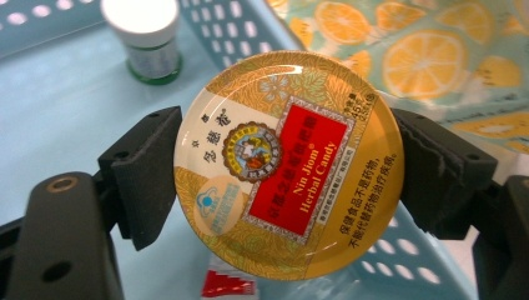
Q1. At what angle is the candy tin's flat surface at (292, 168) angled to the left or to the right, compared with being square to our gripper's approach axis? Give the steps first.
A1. Normal (right, down, forward): [0.01, 0.02, -1.00]
Fingers: [0.00, -0.30, 0.95]
Result: 0°

